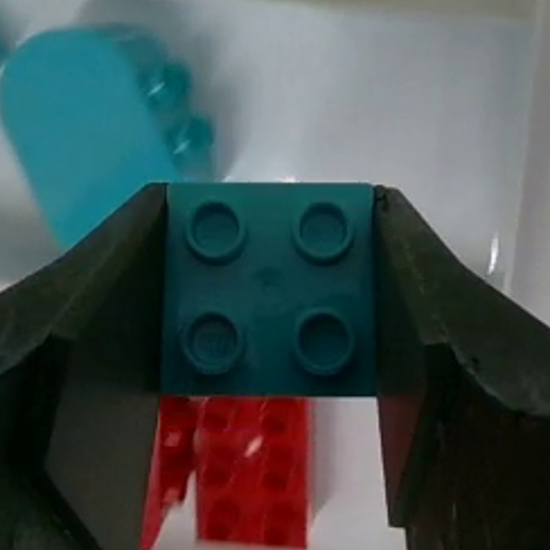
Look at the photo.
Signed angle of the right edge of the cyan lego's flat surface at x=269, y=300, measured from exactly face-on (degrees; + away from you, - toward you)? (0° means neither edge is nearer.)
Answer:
-5
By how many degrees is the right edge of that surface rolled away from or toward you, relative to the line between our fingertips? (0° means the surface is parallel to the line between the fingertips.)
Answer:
2 degrees toward me
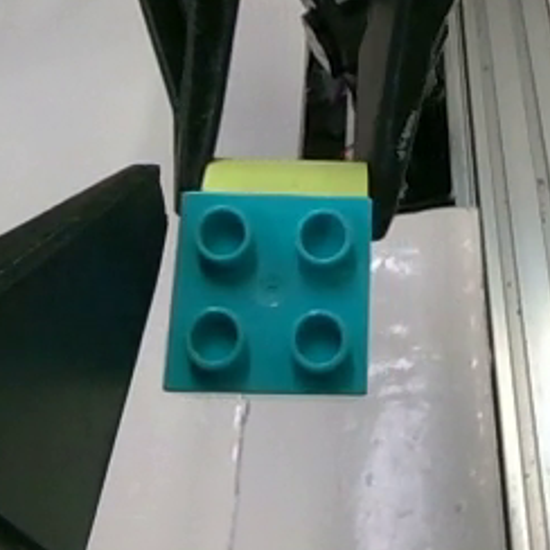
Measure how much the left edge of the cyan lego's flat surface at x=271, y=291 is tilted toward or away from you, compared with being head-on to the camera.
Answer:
2 degrees away from me
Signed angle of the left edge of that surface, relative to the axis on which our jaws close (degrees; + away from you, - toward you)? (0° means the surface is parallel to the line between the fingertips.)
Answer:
-6
